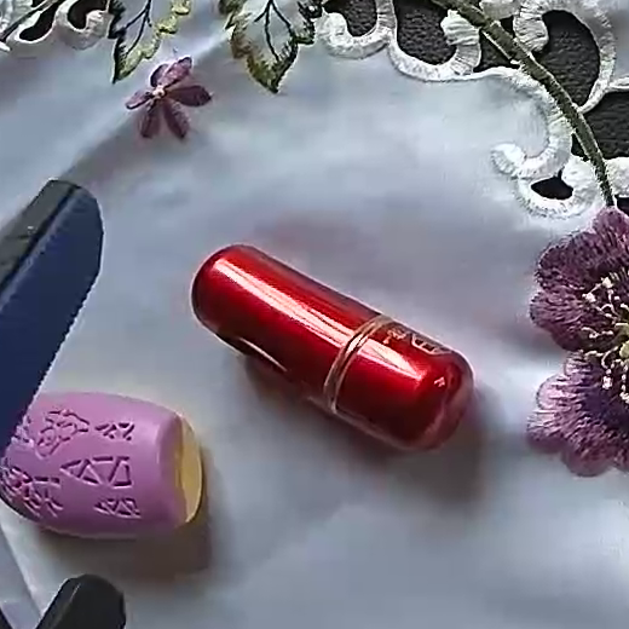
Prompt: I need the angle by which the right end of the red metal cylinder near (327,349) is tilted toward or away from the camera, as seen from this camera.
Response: toward the camera by 27 degrees

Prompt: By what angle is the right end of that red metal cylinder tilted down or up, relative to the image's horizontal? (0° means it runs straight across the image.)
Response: down by 31 degrees

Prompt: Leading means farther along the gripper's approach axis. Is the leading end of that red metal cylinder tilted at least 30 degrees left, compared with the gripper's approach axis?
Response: yep

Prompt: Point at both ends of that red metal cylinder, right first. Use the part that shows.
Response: (458,423) and (201,266)

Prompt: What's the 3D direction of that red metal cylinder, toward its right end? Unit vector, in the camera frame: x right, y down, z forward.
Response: x=0.75, y=0.47, z=-0.47

